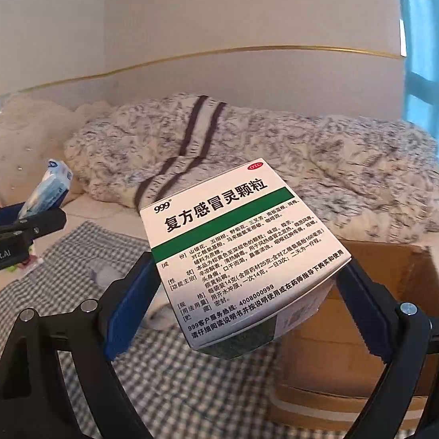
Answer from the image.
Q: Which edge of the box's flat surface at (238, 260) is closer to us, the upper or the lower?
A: Lower.
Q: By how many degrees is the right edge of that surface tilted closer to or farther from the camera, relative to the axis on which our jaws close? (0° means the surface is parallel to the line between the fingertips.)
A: Closer by 3 degrees.
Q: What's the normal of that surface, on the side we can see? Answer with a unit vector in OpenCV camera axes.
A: [-0.15, -0.55, -0.82]
